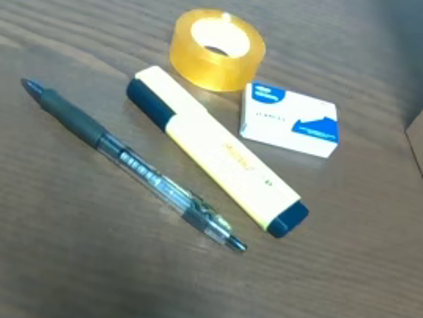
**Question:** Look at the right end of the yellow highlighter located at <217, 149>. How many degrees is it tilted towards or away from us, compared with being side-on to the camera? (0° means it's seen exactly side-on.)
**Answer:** 18° towards us

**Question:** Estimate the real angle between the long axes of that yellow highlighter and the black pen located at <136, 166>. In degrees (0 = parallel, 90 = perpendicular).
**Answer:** 11°

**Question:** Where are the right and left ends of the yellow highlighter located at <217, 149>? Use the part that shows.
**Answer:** <294, 226> and <138, 72>

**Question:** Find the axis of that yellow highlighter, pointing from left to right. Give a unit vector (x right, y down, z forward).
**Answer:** [0.68, 0.68, -0.28]

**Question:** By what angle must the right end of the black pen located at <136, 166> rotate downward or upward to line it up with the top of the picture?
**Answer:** turn it 37° upward

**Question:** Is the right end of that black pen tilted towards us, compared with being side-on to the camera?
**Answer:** yes

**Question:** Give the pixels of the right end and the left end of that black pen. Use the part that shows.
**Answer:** <244, 249> and <22, 80>

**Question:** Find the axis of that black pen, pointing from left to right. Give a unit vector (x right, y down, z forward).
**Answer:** [0.79, 0.58, -0.17]

